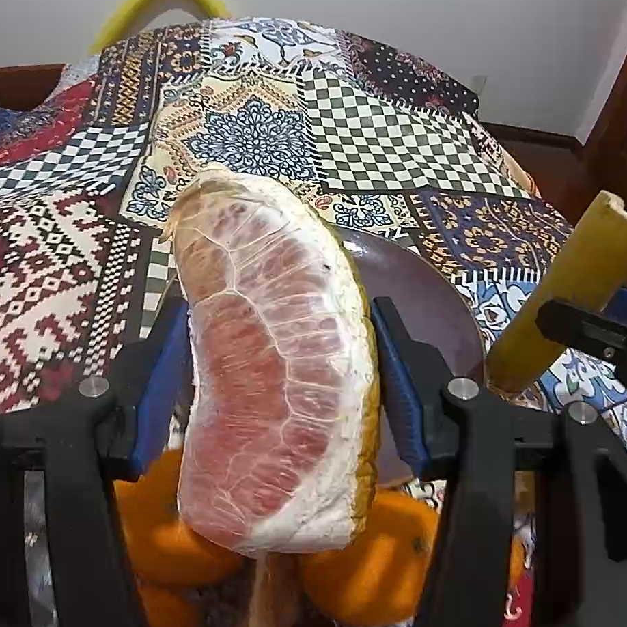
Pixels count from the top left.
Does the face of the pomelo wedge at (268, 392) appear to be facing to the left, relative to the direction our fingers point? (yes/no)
Yes
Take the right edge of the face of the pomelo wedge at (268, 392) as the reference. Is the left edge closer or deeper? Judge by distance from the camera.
Deeper
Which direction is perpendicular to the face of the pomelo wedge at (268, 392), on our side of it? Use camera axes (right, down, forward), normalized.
x=-0.31, y=-0.10, z=-0.95
